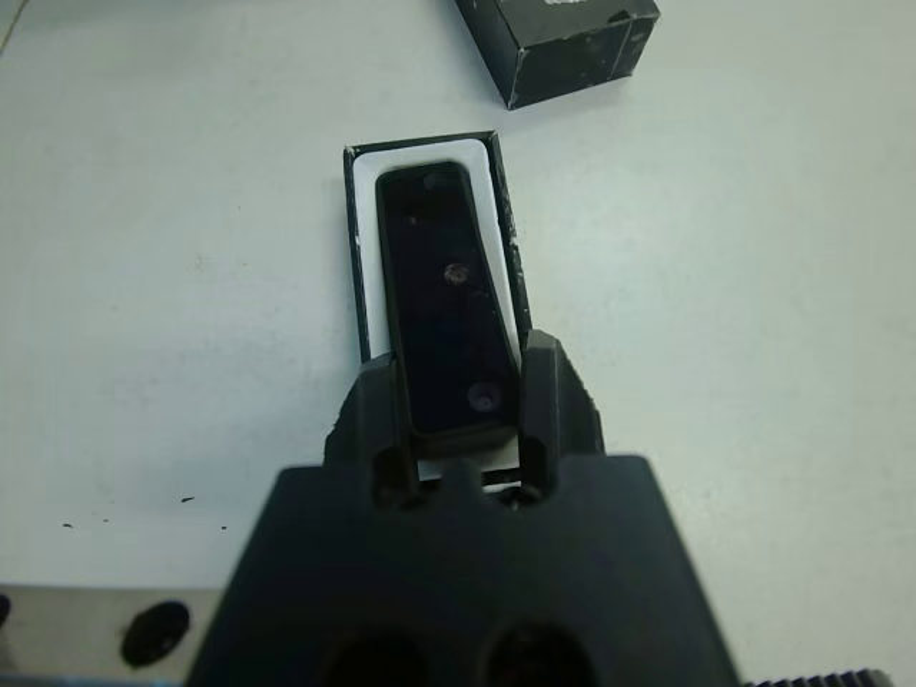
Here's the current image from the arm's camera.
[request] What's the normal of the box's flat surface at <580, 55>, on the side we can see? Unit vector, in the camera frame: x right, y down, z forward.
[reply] [0.34, 0.90, -0.28]
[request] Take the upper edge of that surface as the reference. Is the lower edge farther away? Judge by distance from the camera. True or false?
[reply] True
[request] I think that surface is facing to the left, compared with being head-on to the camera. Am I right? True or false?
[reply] False
